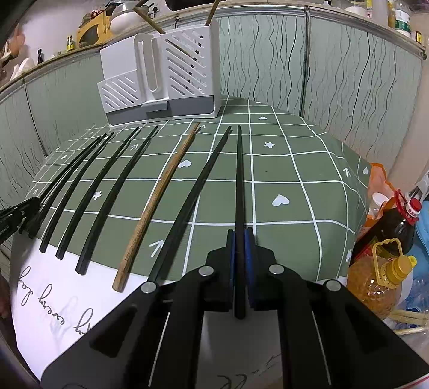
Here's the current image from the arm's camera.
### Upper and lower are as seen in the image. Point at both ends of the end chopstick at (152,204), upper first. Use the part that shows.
(200,123) and (116,291)

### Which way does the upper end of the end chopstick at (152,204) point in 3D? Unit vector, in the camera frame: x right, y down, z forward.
x=0.20, y=-0.72, z=0.66

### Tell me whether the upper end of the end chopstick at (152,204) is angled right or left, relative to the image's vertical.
Right.

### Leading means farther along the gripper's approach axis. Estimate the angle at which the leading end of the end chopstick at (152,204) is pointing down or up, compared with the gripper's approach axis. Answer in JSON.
{"direction": "up", "degrees": 31}

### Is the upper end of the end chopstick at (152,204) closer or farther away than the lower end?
Farther away.

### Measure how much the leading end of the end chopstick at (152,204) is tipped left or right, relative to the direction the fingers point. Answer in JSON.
{"direction": "right", "degrees": 8}

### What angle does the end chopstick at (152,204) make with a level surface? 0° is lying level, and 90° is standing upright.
2°.

